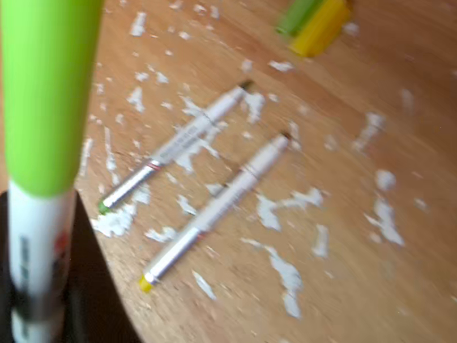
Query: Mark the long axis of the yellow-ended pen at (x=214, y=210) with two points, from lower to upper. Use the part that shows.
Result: (x=140, y=285) and (x=288, y=135)
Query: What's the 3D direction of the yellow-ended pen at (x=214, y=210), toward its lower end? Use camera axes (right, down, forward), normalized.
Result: (-0.71, 0.70, 0.11)
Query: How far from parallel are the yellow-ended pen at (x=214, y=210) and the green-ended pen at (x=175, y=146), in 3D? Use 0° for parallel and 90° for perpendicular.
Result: 6°
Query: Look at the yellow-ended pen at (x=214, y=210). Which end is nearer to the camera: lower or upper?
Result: Upper
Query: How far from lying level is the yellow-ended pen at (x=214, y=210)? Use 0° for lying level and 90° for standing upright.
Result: 0°
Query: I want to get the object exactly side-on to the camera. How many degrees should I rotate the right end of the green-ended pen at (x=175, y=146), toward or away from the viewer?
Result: Turn it 10° away from the viewer
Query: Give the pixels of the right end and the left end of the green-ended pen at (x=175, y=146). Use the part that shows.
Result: (x=251, y=81) and (x=100, y=209)
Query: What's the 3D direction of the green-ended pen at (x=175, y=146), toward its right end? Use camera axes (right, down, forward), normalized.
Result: (0.77, -0.63, -0.10)
